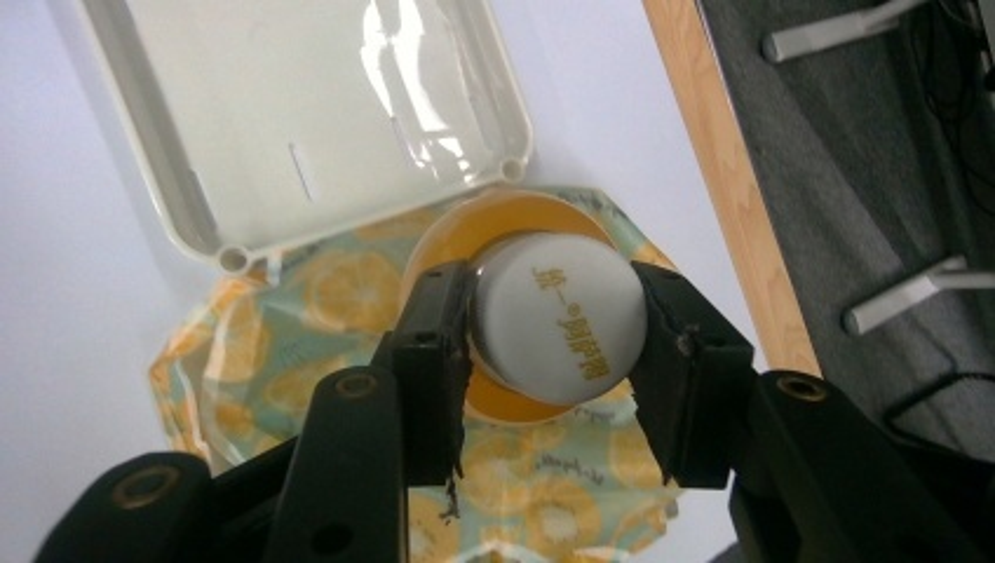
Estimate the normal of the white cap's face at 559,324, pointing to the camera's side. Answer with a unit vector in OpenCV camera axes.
[0.09, -0.07, -0.99]

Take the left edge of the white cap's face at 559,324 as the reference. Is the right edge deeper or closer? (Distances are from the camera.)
Deeper

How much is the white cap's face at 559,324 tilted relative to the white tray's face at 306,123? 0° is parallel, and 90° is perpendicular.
15 degrees

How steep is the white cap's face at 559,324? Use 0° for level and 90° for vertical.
15 degrees

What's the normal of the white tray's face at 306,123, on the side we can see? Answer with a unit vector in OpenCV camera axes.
[0.34, -0.02, -0.94]

